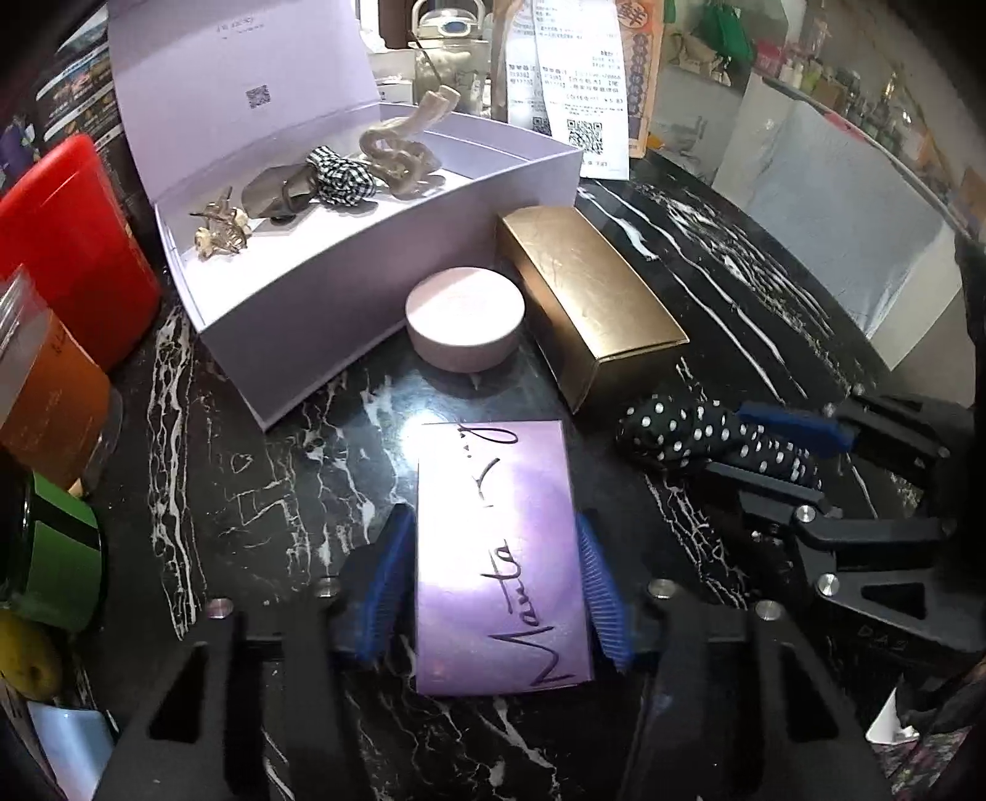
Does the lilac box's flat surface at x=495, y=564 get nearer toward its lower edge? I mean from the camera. yes
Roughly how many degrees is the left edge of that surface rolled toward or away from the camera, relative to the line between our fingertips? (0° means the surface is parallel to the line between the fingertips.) toward the camera by 2 degrees
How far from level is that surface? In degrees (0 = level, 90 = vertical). 1 degree
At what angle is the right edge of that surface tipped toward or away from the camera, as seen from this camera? away from the camera by 3 degrees
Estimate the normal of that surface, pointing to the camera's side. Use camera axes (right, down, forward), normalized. x=0.05, y=-0.56, z=-0.83
